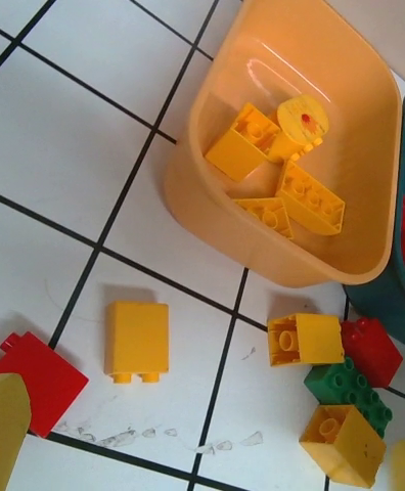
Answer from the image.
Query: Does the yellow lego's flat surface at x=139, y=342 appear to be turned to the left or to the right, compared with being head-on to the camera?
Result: Right
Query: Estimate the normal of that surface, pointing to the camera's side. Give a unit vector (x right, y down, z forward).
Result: (0.46, -0.32, -0.83)
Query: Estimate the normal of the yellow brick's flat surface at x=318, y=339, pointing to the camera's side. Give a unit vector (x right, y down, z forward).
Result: (0.47, -0.32, -0.82)
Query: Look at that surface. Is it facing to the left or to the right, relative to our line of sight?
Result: Right
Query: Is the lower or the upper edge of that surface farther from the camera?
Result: Upper
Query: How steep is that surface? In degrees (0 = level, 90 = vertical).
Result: 0 degrees
